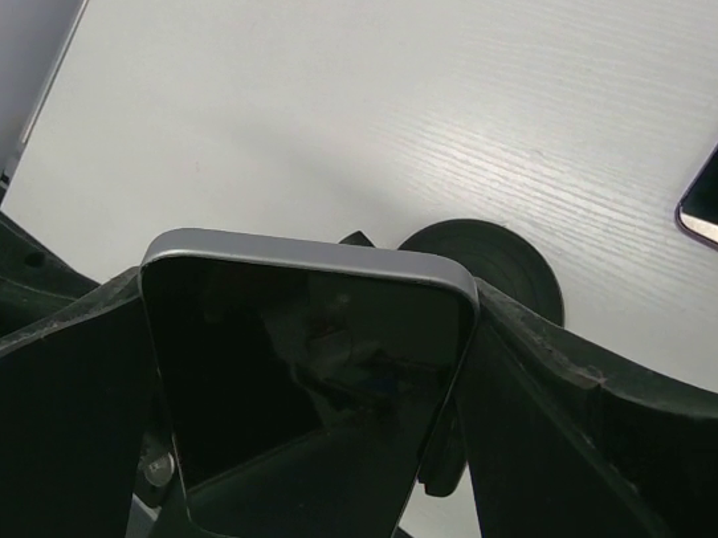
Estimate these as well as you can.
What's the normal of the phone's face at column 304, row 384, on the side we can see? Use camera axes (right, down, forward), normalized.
x=0.00, y=0.61, z=-0.79
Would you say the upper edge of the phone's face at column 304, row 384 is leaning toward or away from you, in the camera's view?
toward me
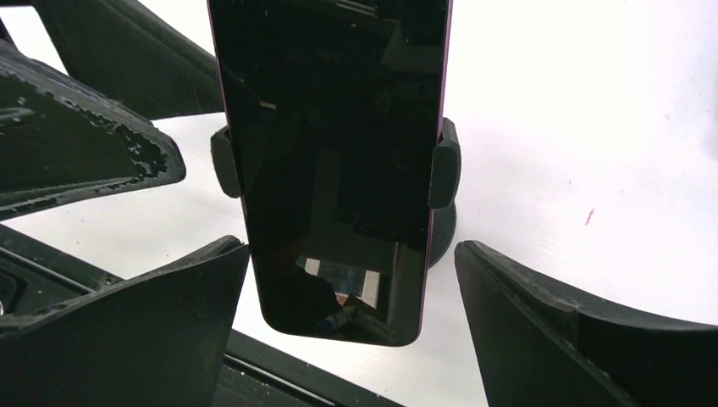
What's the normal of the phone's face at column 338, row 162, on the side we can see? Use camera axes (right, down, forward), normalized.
x=-0.12, y=0.45, z=-0.88
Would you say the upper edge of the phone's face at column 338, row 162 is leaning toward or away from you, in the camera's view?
toward me
